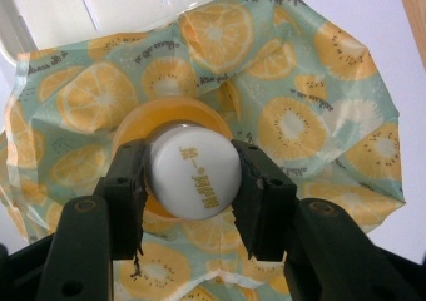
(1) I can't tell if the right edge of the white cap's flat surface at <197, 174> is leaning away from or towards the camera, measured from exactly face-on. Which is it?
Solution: away
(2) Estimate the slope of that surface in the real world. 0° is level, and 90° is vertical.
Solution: 6°
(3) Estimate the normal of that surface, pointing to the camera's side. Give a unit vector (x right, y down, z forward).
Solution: (0.27, -0.01, -0.96)
